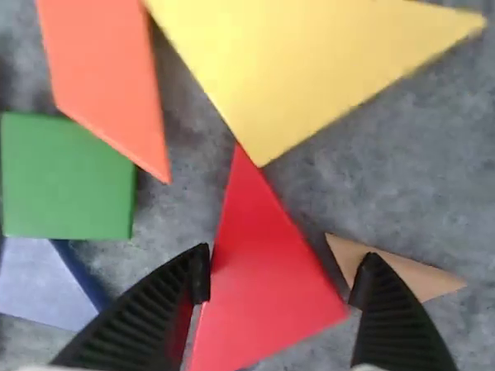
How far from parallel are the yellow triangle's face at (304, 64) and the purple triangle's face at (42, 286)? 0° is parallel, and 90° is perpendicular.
5 deg
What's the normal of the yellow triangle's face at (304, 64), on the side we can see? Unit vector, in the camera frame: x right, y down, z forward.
x=-0.04, y=0.34, z=-0.94
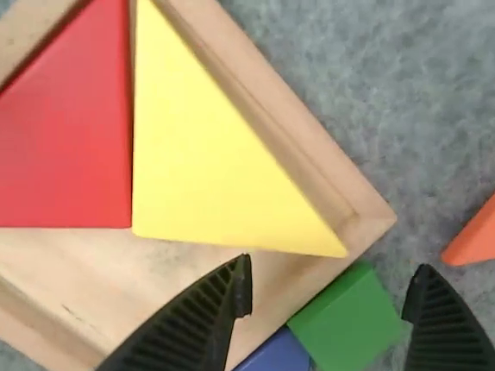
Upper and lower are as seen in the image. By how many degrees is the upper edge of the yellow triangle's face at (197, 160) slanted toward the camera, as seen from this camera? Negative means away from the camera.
11
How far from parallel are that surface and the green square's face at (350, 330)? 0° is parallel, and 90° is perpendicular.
5 deg
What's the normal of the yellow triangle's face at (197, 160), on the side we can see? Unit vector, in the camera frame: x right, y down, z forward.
x=0.06, y=0.24, z=-0.97
